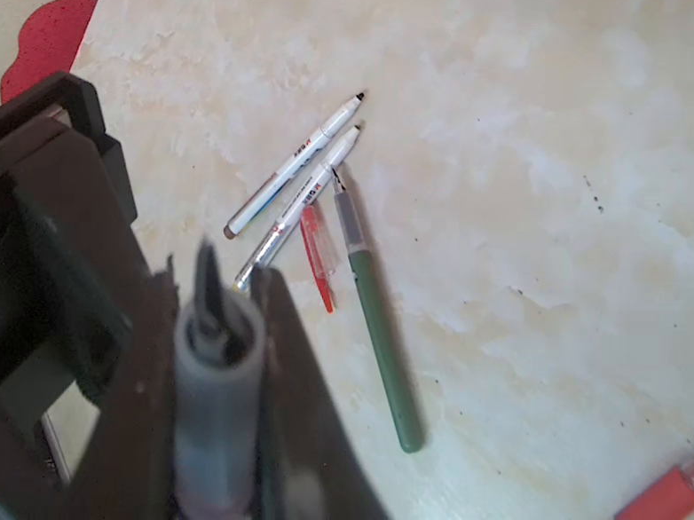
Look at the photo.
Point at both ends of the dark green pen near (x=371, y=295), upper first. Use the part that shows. (x=335, y=166) and (x=415, y=451)
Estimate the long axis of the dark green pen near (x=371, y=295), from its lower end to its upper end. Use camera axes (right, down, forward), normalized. (-0.25, -0.94, 0.23)
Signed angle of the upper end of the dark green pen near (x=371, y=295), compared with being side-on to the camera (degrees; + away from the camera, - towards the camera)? 11
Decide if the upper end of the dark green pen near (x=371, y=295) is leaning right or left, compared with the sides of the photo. left
